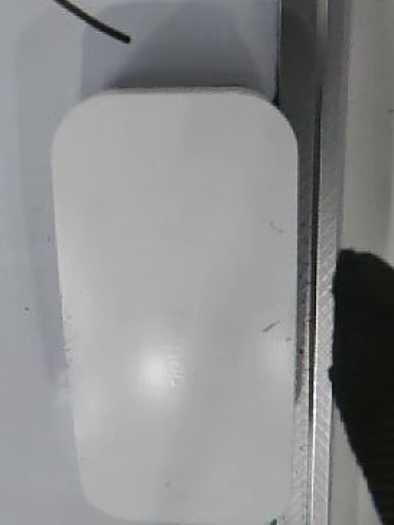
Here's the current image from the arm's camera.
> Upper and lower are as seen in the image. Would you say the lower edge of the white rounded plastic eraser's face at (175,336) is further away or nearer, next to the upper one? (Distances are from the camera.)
further away
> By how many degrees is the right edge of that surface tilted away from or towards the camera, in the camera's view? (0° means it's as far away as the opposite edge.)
7 degrees towards the camera
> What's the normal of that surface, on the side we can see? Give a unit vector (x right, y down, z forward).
x=-0.08, y=0.46, z=-0.88
